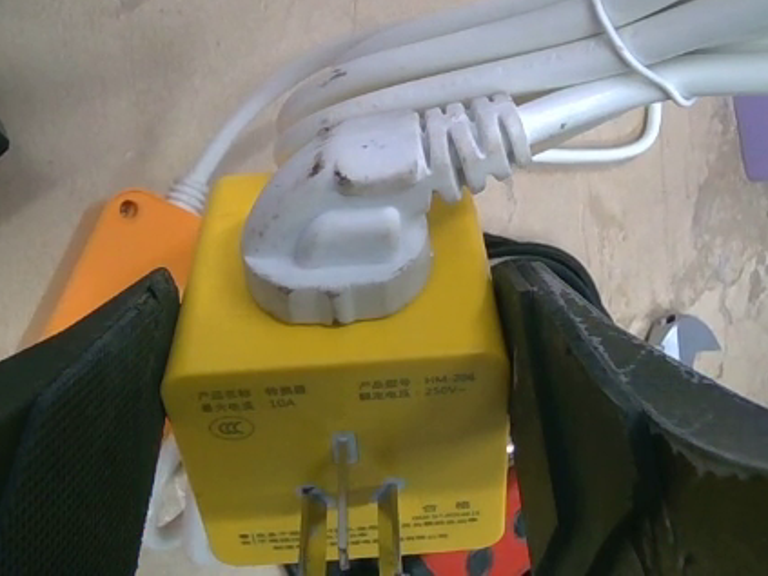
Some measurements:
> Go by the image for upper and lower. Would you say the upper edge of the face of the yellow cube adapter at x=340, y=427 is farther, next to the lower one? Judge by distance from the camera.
No.
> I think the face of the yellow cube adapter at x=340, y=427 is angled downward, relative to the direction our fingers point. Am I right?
No.
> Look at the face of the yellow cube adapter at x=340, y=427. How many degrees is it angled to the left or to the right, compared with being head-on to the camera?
1 deg right.
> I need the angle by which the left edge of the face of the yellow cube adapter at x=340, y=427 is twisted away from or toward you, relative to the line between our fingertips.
3 deg toward.
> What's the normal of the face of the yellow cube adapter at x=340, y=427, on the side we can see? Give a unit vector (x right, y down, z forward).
x=0.05, y=0.63, z=-0.77
